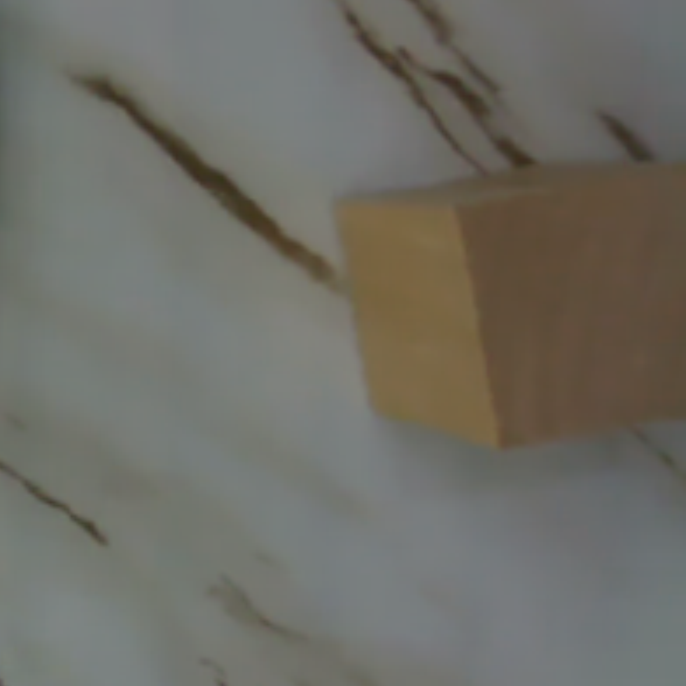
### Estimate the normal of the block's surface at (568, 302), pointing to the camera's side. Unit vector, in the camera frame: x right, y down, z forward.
x=0.45, y=0.07, z=-0.89

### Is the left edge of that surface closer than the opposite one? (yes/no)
yes

